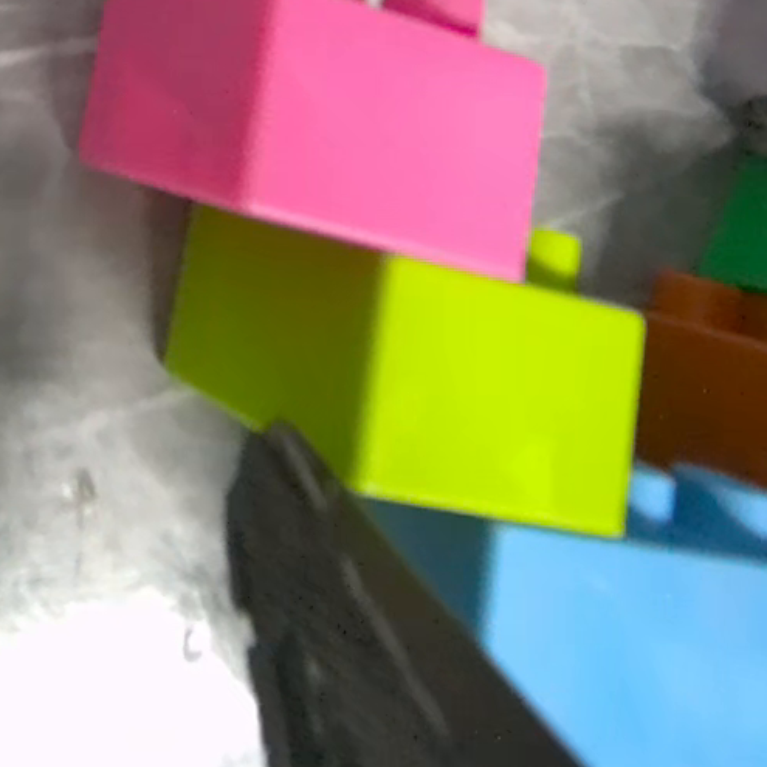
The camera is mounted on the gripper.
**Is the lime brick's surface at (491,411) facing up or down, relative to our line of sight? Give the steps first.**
Normal (right, down, forward): (0.61, 0.21, -0.77)
Result: down

